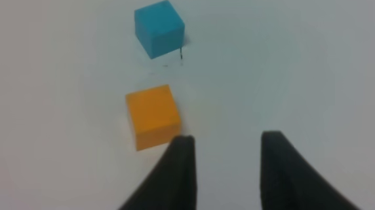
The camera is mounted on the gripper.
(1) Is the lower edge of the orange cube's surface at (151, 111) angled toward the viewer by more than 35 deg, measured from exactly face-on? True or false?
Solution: False.
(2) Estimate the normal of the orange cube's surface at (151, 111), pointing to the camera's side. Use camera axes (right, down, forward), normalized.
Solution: (0.09, -0.47, -0.88)
